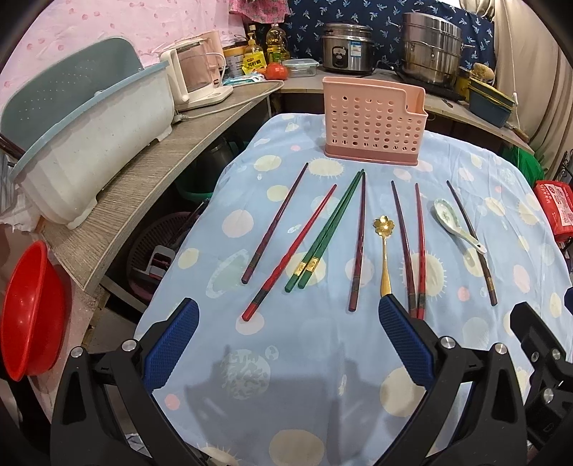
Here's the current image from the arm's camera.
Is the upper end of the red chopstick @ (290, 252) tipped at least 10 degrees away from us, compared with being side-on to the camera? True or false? True
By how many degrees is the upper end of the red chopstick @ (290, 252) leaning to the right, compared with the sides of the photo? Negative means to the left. 34
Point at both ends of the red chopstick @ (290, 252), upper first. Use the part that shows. (335, 184) and (243, 320)
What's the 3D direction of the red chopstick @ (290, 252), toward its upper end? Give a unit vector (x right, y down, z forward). [0.51, -0.69, 0.52]
